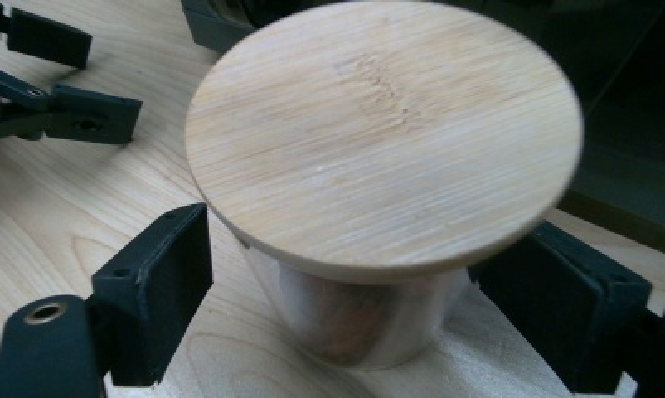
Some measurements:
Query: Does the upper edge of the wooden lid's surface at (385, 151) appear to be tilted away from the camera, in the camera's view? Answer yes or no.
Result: yes
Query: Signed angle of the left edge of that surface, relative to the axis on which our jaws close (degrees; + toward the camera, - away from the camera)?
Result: -7
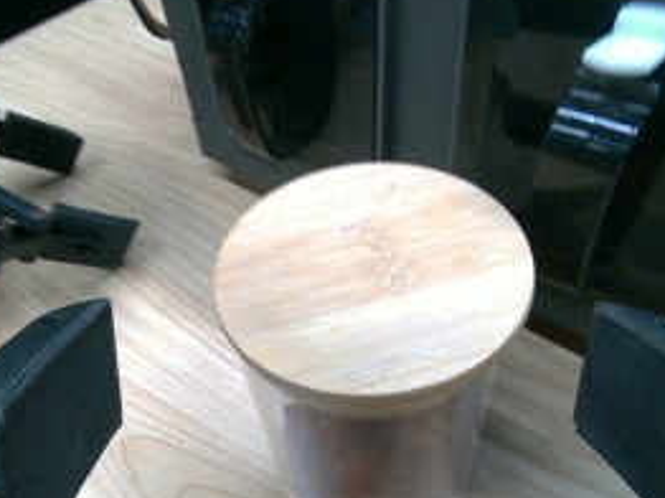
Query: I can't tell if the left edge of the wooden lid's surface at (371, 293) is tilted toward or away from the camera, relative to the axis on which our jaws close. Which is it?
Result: away
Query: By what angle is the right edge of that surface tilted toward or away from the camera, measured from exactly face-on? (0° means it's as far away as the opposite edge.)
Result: toward by 3 deg
